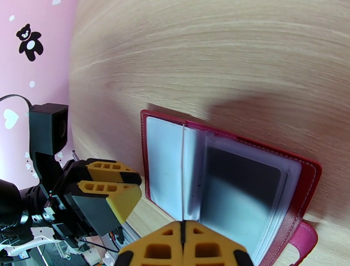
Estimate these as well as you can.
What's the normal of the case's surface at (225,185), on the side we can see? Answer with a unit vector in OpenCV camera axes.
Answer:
x=-0.72, y=0.16, z=-0.67
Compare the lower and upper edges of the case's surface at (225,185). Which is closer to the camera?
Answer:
upper
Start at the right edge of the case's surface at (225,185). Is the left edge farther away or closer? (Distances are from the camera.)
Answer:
farther away
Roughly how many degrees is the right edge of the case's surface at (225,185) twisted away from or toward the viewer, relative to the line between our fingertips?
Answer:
44 deg toward
